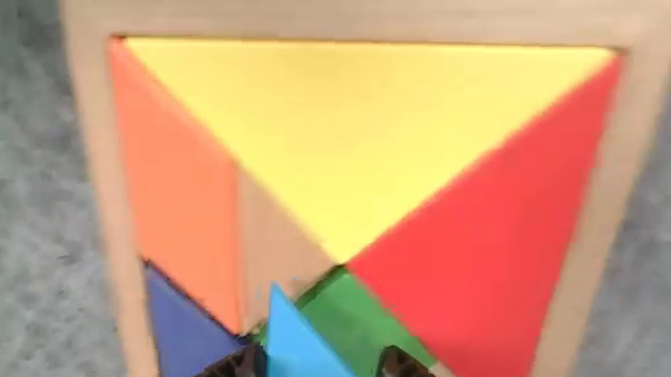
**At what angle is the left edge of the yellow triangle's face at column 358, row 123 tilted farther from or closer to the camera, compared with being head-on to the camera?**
2° closer to the camera.

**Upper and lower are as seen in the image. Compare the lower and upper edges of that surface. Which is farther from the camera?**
The lower edge.

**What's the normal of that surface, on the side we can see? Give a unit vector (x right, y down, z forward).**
(0.00, 0.31, -0.95)

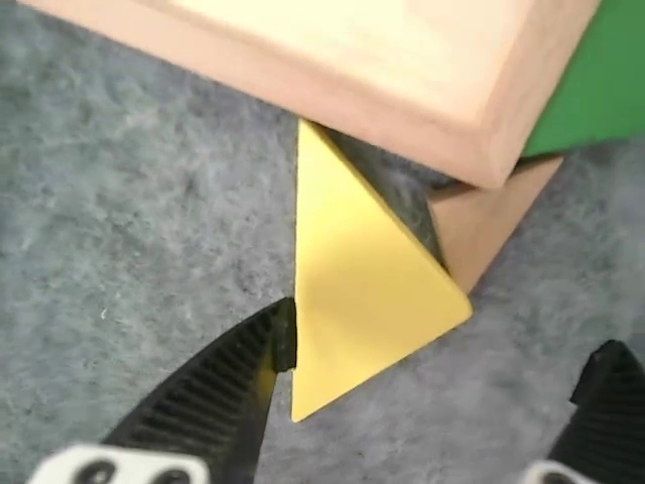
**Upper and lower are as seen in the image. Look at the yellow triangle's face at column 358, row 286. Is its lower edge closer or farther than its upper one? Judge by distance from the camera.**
Farther.

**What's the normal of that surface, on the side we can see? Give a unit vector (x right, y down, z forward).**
(-0.13, 0.38, -0.92)

